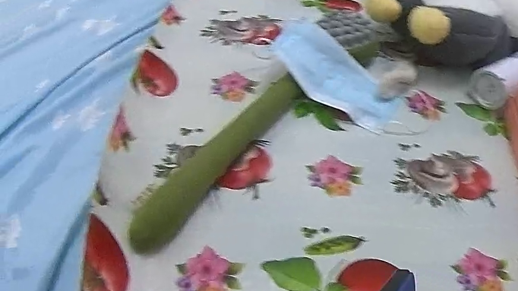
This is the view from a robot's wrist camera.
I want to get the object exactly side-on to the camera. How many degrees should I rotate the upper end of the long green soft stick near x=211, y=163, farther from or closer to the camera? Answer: turn it closer to the camera by 36 degrees
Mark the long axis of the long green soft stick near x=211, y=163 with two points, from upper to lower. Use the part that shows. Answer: x=297, y=82 and x=133, y=249
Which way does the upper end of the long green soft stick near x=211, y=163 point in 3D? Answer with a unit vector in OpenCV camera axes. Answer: (0.55, -0.55, 0.63)
